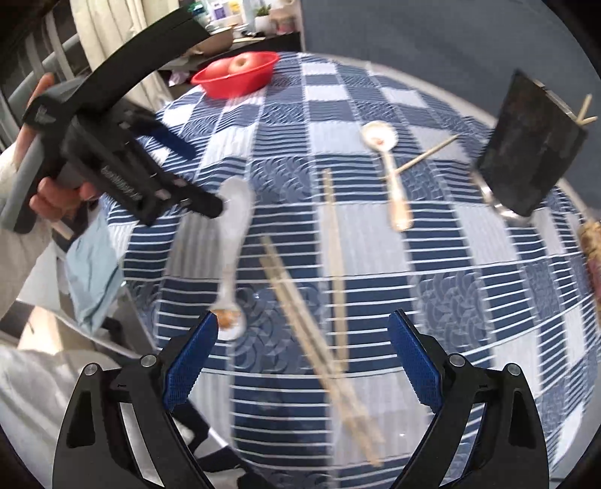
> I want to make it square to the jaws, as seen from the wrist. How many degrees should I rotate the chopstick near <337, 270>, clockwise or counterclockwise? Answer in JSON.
{"turn": "CW", "degrees": 1}
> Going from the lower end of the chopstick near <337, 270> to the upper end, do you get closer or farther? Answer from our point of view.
farther
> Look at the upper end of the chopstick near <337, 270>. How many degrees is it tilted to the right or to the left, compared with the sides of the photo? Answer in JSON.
{"direction": "left", "degrees": 5}
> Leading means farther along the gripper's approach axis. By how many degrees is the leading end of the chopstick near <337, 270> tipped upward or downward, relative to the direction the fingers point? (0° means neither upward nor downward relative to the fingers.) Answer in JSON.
{"direction": "up", "degrees": 47}
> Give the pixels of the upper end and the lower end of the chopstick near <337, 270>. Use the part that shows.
<326, 168> and <342, 371>
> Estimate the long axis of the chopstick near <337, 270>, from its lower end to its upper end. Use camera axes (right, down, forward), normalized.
(-0.01, -0.87, 0.49)
